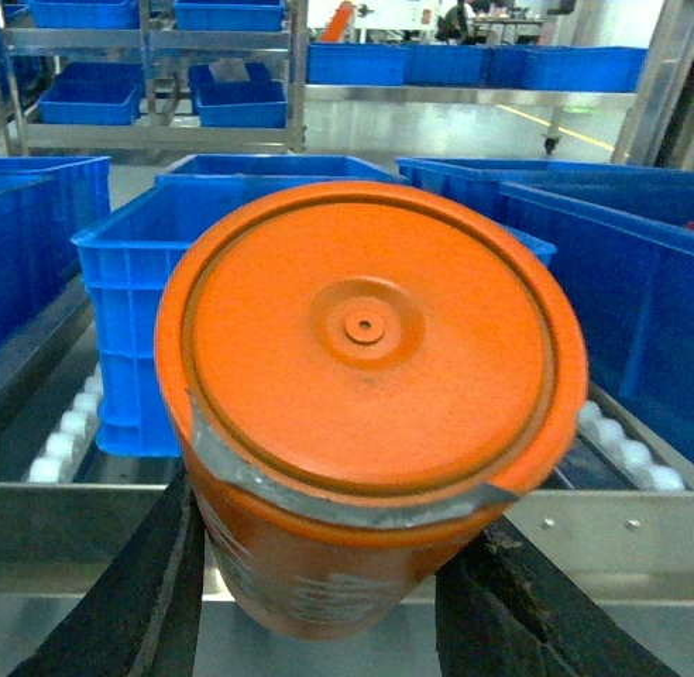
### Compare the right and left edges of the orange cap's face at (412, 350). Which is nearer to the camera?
left

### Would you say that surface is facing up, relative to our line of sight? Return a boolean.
true

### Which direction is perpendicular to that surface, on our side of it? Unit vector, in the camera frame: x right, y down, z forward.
(0.20, -0.34, -0.92)

